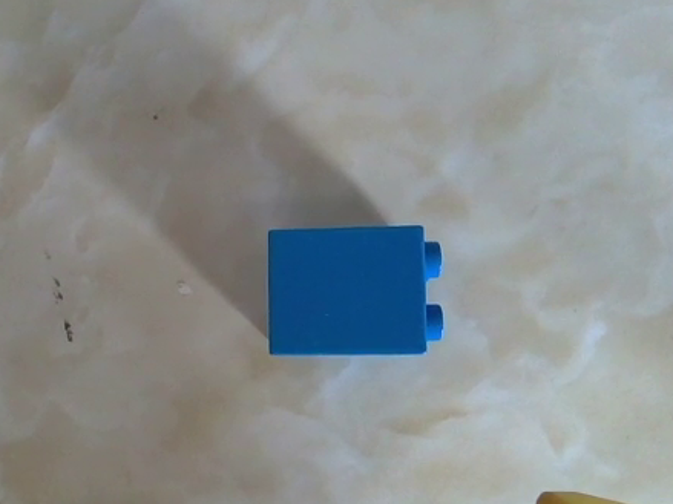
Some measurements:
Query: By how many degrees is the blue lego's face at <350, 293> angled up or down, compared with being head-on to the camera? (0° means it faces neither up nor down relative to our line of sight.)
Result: 3° up
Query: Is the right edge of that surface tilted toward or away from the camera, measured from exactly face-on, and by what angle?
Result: 3° away
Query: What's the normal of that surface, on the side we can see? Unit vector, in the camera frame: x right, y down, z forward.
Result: [0.03, -0.12, -0.99]
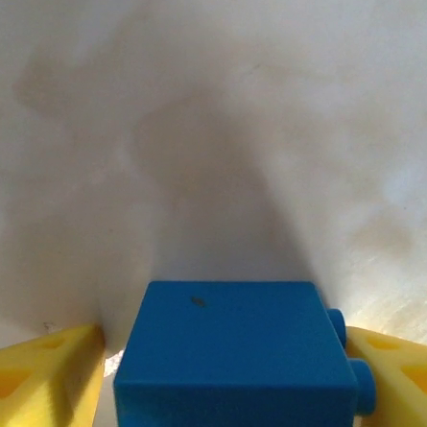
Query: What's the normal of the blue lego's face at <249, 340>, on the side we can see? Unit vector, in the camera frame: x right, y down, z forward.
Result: [-0.01, -0.94, -0.35]
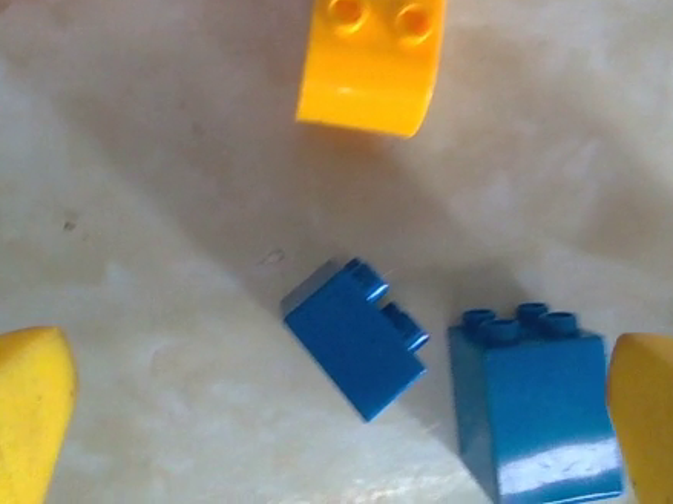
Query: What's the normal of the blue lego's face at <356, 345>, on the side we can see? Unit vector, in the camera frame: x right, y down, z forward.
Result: [0.01, 0.09, -1.00]
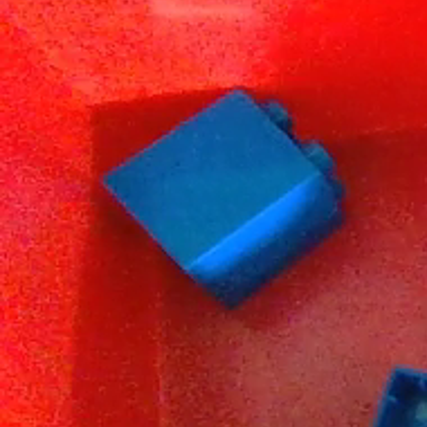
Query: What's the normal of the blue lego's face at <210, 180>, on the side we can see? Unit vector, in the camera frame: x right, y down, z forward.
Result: [-0.29, -0.38, -0.88]
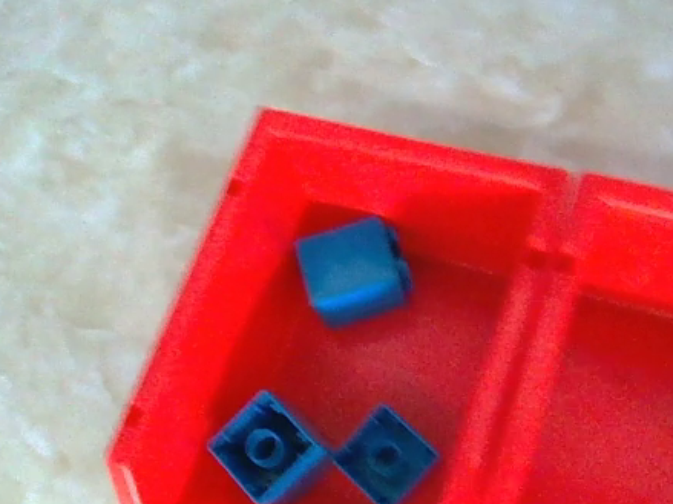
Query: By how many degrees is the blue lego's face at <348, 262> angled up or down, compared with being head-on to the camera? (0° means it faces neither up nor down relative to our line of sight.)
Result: 23° up
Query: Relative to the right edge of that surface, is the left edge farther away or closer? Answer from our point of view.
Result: farther away
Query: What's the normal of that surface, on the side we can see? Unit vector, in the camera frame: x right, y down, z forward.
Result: [-0.24, -0.40, -0.88]
